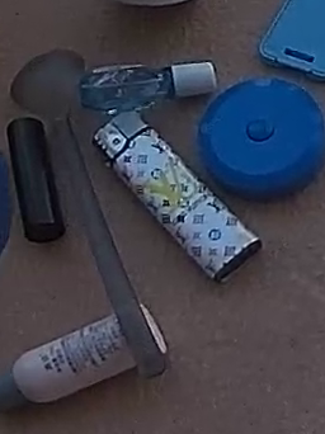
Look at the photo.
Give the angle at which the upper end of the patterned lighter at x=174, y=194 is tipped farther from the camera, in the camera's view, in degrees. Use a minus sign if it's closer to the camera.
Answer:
29
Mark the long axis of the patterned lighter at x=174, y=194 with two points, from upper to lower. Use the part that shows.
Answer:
x=112, y=120 and x=238, y=266
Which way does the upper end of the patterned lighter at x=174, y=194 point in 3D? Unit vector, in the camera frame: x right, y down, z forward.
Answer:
x=-0.56, y=-0.68, z=0.47
